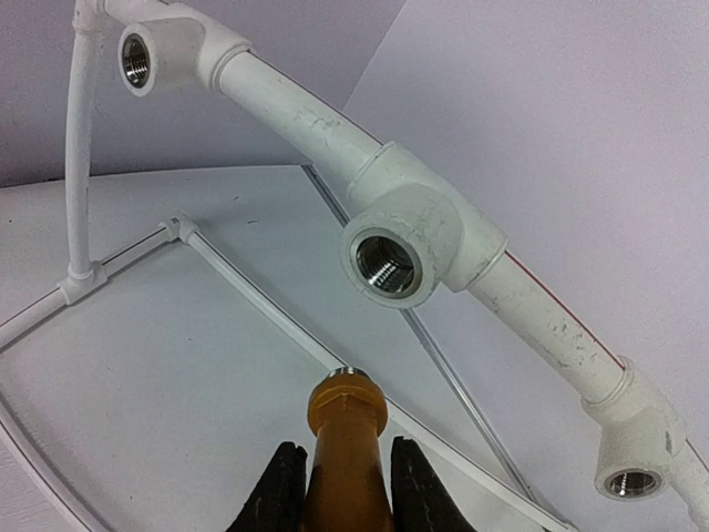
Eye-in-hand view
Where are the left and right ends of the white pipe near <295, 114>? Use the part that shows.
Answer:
<227, 62> and <362, 169>
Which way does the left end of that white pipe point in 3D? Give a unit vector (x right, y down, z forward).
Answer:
x=-0.74, y=-0.67, z=0.05
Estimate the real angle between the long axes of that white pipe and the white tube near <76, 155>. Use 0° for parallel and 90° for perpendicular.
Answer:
90°
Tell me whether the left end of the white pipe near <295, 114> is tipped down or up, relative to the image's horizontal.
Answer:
up
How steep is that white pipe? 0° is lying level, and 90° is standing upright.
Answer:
2°
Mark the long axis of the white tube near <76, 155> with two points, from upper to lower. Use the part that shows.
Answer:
<89, 32> and <81, 278>
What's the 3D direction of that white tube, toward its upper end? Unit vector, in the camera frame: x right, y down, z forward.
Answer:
x=0.49, y=-0.59, z=-0.65
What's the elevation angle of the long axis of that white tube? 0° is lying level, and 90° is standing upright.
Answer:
88°
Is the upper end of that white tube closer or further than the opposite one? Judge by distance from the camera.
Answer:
closer
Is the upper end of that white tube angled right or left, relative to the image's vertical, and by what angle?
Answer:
right by 2°
